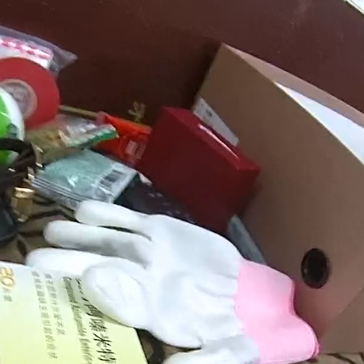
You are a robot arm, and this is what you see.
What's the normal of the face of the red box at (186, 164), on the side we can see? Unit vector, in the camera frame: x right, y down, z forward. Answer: [-0.62, -0.01, -0.78]
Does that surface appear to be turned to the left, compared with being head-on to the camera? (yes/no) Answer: Yes
